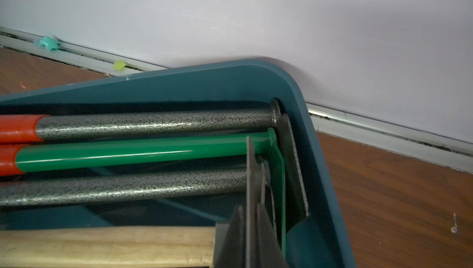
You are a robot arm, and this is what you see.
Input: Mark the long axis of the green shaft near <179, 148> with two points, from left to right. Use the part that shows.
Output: <14, 163> and <276, 140>
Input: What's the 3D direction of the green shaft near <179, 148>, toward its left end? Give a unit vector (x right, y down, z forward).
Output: x=-1.00, y=0.07, z=-0.06
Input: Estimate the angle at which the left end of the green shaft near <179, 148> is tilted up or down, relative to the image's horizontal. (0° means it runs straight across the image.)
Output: down by 5°
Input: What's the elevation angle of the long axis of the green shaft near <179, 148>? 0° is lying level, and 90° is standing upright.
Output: 8°
